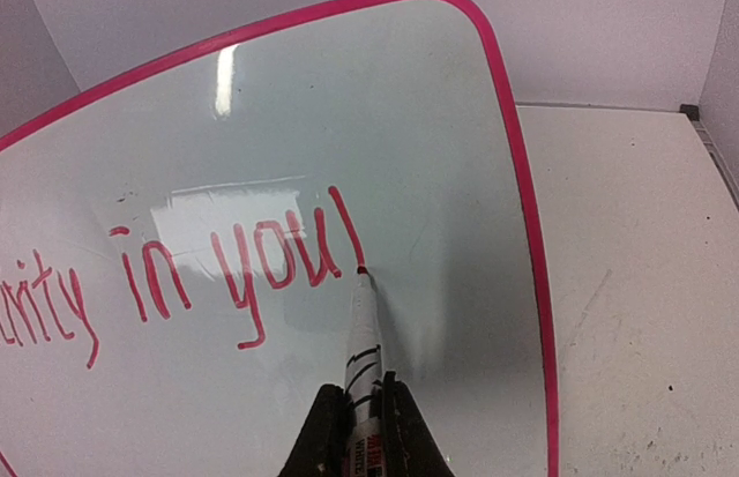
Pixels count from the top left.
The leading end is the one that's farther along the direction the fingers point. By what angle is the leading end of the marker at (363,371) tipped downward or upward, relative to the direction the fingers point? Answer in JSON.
{"direction": "down", "degrees": 9}
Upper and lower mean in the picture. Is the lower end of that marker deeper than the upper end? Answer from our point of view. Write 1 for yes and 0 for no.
0
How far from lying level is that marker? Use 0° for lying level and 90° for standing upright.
26°.
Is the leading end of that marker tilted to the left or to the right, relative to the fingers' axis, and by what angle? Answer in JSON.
{"direction": "none", "degrees": 0}
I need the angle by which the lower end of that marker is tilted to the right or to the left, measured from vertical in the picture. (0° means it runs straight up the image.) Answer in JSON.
{"direction": "none", "degrees": 0}
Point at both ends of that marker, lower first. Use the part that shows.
(364,476) and (363,266)
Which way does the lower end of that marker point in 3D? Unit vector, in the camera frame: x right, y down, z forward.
x=0.02, y=0.38, z=-0.92
